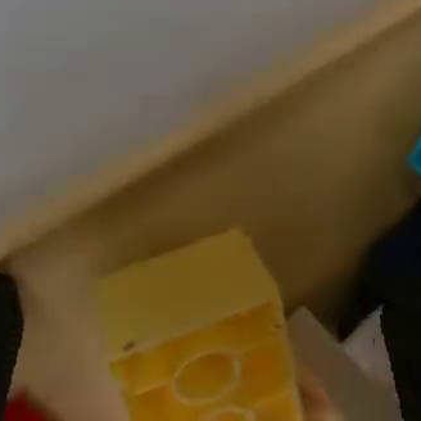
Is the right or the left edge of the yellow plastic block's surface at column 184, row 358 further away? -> right
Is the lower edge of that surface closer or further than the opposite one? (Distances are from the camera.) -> further
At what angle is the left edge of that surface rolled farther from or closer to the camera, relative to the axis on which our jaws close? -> 8 degrees closer
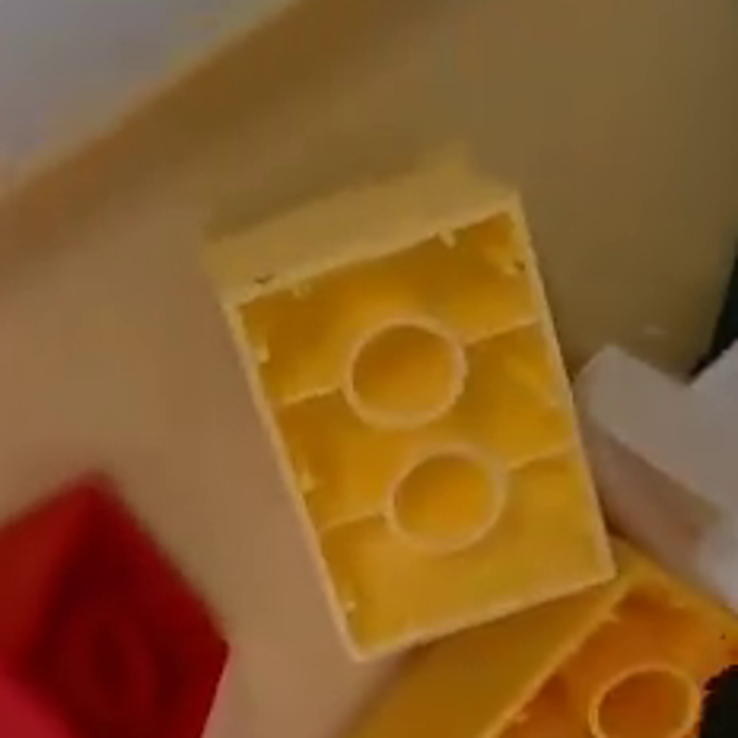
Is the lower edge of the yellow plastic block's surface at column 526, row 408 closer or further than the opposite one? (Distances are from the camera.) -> further
